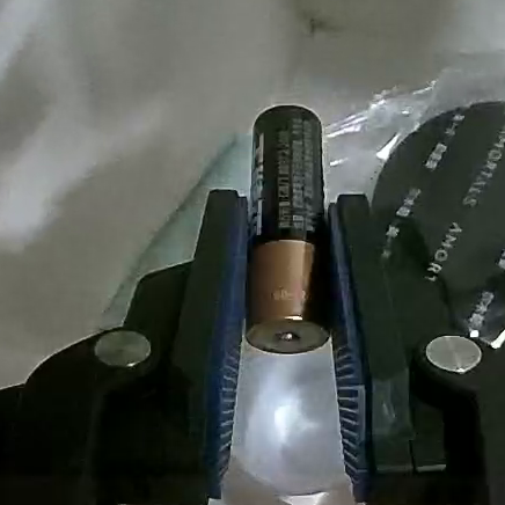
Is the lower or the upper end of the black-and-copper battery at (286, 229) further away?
The upper end
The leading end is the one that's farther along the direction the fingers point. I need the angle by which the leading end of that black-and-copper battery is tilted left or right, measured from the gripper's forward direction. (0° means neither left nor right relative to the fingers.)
Right by 1°
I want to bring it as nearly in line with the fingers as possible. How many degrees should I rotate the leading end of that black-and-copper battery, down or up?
Turn it down by 27°
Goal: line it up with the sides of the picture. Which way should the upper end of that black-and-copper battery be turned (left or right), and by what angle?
0°
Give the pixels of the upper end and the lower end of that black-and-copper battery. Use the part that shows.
(285, 105) and (286, 352)
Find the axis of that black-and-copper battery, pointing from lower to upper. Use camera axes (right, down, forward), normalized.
x=0.02, y=-0.87, z=0.50
